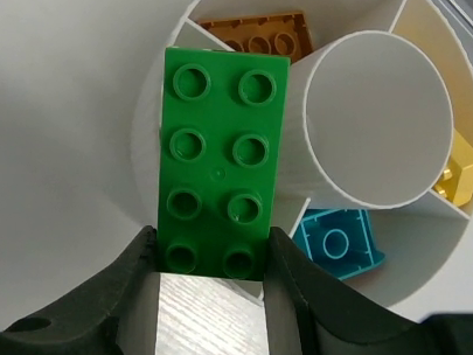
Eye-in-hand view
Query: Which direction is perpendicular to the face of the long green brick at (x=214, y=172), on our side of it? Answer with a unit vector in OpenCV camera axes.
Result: x=0.01, y=0.22, z=-0.98
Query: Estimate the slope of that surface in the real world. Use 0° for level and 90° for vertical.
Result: 25°
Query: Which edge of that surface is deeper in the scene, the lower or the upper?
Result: lower
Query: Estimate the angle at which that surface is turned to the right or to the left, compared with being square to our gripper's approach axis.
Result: 2° left
